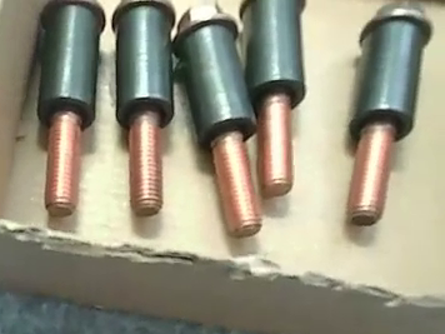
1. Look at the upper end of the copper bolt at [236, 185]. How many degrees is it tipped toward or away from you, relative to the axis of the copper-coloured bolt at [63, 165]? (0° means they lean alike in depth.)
0°
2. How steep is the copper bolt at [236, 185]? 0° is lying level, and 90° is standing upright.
1°
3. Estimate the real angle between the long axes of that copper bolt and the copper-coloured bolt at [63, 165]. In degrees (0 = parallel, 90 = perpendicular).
9°
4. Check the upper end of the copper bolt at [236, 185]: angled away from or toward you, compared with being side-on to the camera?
away
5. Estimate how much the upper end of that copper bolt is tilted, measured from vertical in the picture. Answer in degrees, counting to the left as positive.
12
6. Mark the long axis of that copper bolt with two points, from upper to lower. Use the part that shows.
[225, 133] and [247, 236]
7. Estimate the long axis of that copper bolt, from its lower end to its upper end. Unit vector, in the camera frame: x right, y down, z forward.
x=-0.20, y=-0.87, z=0.45
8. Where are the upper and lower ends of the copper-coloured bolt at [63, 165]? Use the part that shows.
[65, 111] and [61, 217]
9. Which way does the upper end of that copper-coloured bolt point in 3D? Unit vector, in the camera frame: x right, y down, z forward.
x=-0.06, y=-0.89, z=0.45
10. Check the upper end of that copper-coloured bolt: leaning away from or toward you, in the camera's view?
away
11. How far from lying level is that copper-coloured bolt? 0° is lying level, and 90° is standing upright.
4°
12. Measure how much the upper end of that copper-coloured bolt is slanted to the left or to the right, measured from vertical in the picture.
right by 2°
